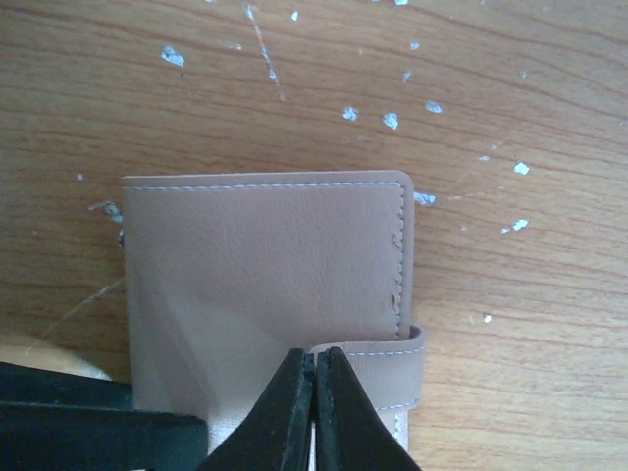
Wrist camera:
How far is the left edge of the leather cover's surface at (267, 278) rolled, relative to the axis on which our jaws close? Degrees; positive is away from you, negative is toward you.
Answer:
-8
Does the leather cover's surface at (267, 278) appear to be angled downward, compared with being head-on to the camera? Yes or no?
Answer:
yes
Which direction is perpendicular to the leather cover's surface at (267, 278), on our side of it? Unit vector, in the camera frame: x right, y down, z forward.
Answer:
[0.11, 0.12, -0.99]
